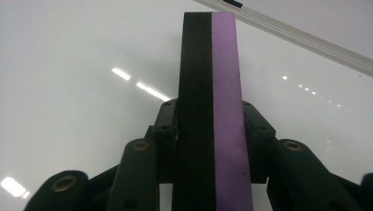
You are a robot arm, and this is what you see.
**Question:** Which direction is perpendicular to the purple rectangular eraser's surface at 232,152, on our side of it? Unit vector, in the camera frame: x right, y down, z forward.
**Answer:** (0.02, -0.46, -0.89)

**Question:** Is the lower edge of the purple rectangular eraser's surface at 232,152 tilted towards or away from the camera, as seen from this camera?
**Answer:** Towards

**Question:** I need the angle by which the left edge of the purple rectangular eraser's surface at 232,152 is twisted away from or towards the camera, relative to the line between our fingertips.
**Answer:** Towards by 1 degree

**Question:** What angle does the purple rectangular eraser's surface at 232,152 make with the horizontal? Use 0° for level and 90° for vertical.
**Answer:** 4 degrees

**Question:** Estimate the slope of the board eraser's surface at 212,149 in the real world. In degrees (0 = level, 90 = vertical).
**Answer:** 5 degrees

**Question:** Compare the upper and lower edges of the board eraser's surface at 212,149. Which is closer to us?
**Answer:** Lower

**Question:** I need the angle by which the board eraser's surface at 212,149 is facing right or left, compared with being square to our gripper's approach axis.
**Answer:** 0 degrees

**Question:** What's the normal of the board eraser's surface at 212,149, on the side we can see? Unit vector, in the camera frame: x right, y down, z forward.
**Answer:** (0.01, -0.46, -0.89)

